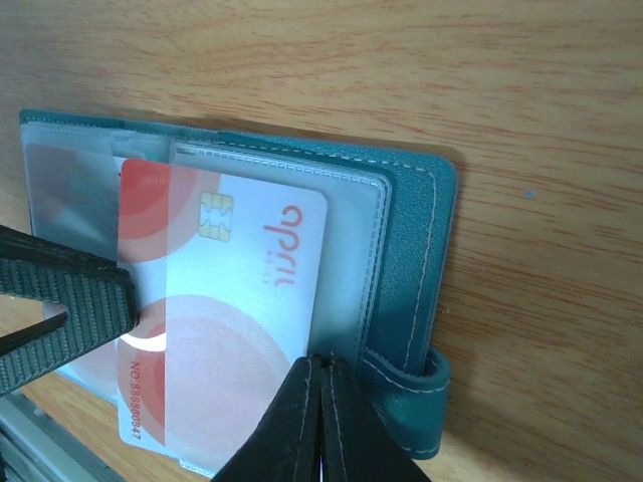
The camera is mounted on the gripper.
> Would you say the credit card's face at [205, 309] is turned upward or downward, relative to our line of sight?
down
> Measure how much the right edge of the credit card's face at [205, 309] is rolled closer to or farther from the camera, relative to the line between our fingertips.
closer by 21 deg
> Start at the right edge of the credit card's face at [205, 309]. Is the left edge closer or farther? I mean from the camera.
farther
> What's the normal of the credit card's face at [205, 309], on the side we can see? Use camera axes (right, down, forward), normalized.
(-0.36, 0.19, -0.91)
